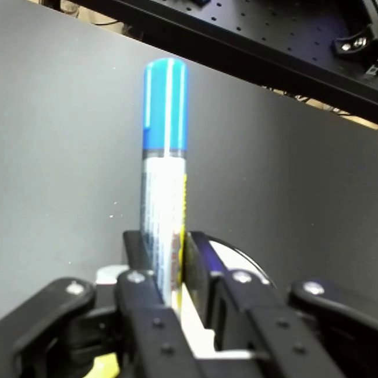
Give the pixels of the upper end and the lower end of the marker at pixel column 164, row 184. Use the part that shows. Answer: column 166, row 58 and column 162, row 305
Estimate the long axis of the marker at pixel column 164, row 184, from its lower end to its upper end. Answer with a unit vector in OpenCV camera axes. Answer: (0.00, -0.99, 0.13)
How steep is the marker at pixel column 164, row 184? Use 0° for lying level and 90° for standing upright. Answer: 25°
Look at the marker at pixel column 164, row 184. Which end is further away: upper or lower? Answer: the upper end
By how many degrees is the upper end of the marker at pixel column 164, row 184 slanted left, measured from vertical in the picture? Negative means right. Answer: -1
